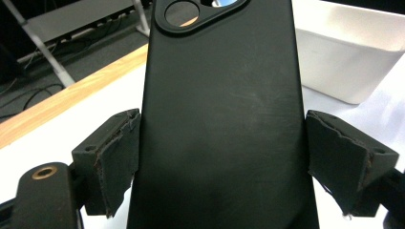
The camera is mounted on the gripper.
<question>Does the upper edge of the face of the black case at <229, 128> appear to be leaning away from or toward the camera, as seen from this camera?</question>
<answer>away from the camera</answer>
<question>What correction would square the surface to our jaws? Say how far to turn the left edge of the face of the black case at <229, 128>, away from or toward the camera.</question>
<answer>turn it away from the camera by 1°</answer>
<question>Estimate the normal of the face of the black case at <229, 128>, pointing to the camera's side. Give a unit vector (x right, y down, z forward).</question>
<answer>[0.02, -0.26, -0.97]</answer>
